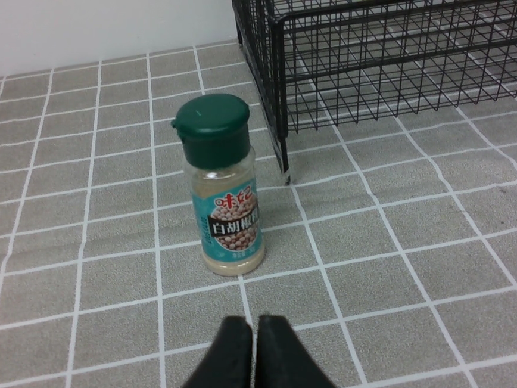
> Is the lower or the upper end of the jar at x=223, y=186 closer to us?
the upper end
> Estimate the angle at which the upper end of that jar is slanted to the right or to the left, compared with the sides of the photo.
9° to the left
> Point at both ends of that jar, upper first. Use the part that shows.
x=208, y=94 and x=236, y=275
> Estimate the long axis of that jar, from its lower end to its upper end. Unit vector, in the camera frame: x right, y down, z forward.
x=-0.08, y=-0.79, z=-0.61
